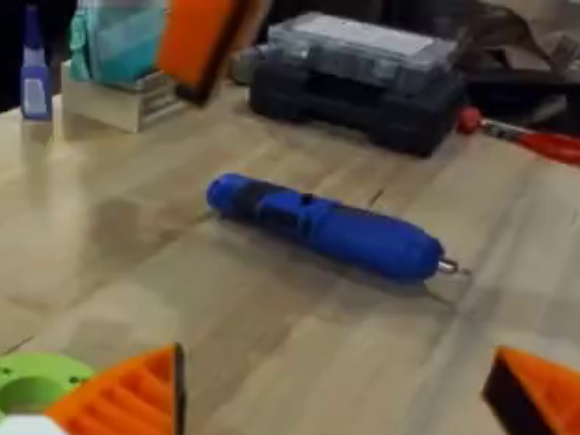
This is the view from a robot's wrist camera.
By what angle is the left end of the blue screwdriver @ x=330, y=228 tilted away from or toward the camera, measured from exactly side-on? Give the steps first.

Ends: left x=209, y=185; right x=458, y=273
Axis, right to left (right, down, forward): (-0.88, -0.32, 0.36)
Result: Away by 18°.

